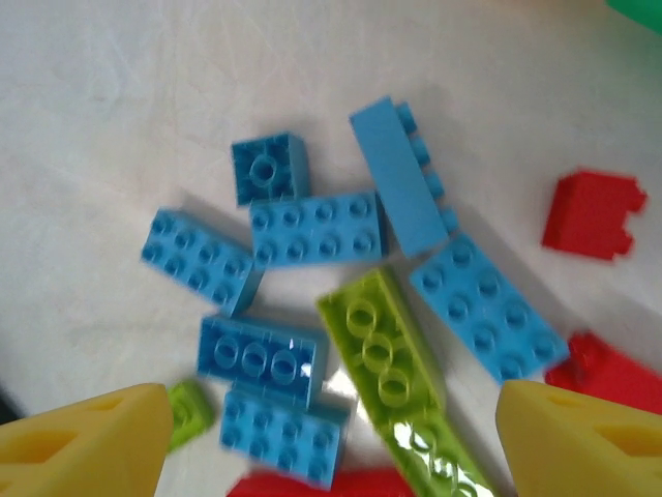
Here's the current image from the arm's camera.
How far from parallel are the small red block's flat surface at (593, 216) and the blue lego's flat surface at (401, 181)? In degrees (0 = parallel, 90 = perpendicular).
3°
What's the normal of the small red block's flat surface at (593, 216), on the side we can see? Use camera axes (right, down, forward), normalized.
x=-0.27, y=0.08, z=-0.96
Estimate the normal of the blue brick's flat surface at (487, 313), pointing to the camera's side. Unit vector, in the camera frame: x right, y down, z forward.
x=-0.29, y=0.06, z=-0.96
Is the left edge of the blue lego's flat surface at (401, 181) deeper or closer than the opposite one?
Deeper
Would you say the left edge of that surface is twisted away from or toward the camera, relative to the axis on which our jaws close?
Away
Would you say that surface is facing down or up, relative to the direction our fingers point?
Up
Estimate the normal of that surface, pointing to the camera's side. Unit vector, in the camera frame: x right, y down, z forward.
x=-0.31, y=0.05, z=-0.95
